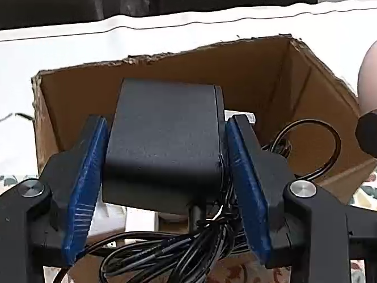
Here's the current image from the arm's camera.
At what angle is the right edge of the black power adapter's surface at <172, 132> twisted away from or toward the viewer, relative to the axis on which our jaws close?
Away by 4°.
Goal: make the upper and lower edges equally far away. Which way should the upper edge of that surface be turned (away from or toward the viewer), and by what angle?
Turn it toward the viewer by 39°.
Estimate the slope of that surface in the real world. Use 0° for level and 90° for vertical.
3°.
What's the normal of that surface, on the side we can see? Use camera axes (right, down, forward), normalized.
(0.12, -0.61, -0.78)
